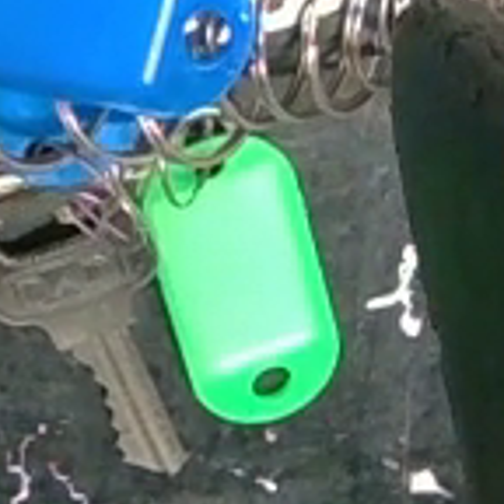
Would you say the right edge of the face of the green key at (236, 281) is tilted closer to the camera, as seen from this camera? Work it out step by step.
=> Normal (right, down, forward): x=0.31, y=0.53, z=-0.79
Result: No
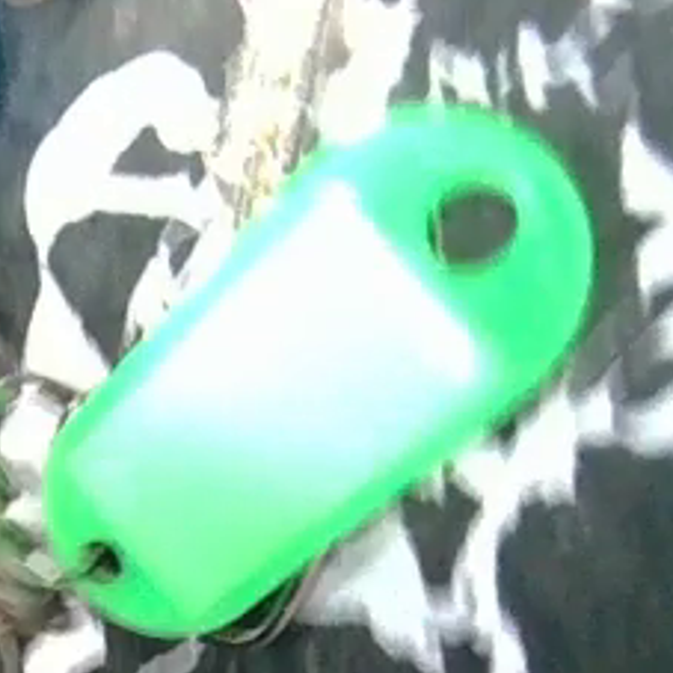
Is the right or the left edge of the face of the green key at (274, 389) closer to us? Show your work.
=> Normal (right, down, forward): x=-0.36, y=0.15, z=-0.92
Result: The right edge
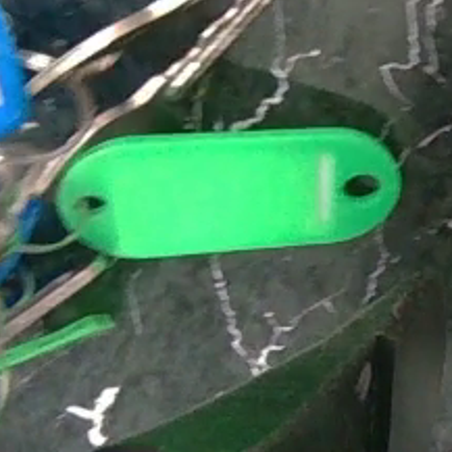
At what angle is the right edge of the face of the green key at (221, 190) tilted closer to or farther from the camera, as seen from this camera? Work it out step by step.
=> Normal (right, down, forward): x=-0.04, y=0.38, z=-0.93
Result: Closer to the camera by 3 deg
